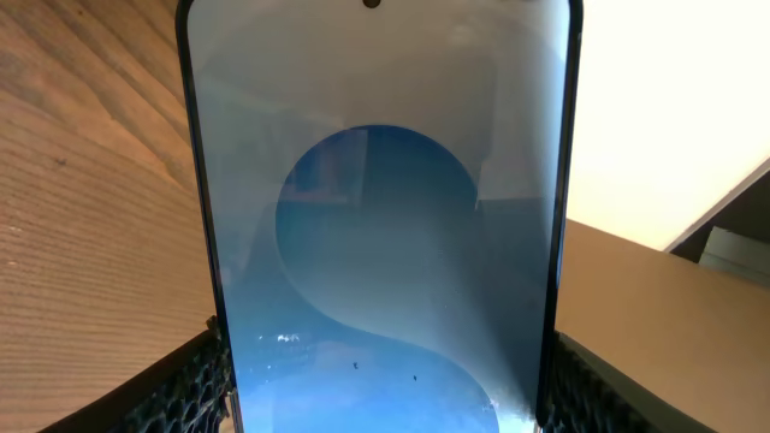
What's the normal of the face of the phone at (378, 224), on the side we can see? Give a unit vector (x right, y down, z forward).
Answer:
[0.00, 0.25, -0.97]
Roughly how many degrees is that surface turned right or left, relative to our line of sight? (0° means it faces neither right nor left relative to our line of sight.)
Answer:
Left by 1°.
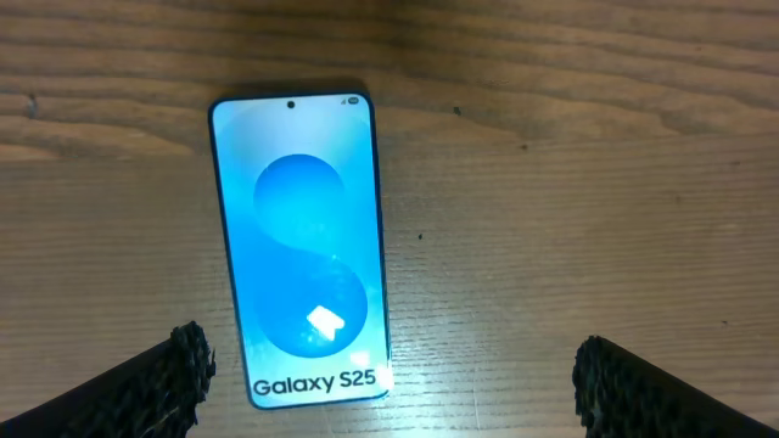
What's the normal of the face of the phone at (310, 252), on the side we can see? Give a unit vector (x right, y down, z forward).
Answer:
[0.09, 0.16, -0.98]
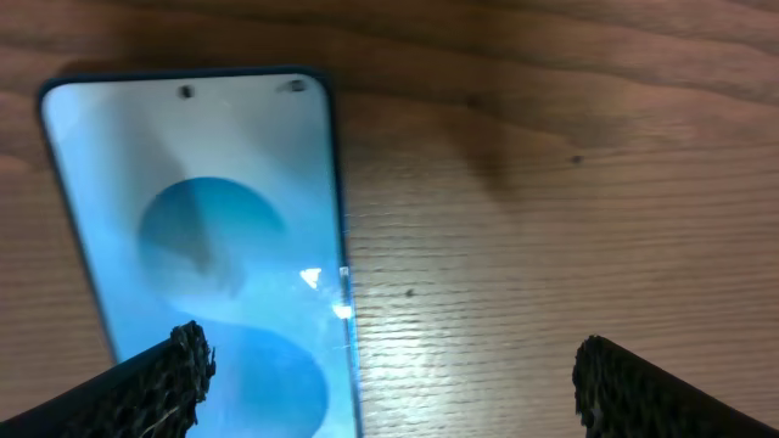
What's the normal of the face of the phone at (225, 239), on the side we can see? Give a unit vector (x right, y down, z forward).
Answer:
[0.11, 0.30, -0.95]
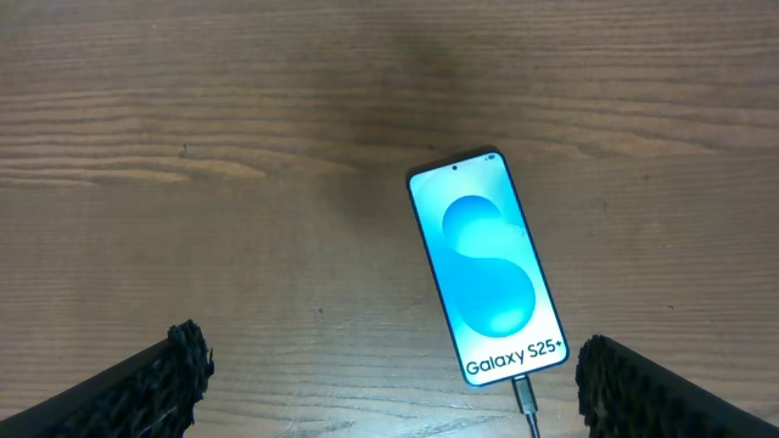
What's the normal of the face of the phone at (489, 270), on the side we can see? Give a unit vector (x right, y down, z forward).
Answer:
[-0.08, -0.15, -0.99]
